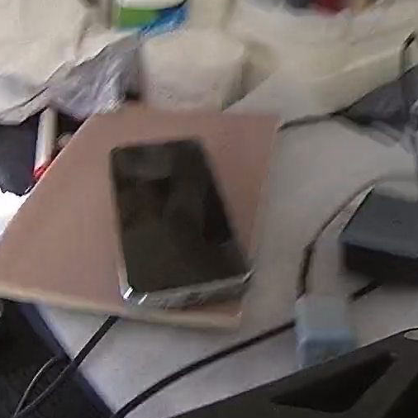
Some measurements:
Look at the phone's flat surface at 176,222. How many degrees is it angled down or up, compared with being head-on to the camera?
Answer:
54° up
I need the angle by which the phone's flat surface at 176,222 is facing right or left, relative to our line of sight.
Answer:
3° left
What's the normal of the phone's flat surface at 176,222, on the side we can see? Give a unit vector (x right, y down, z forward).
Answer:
[0.00, -0.82, -0.57]
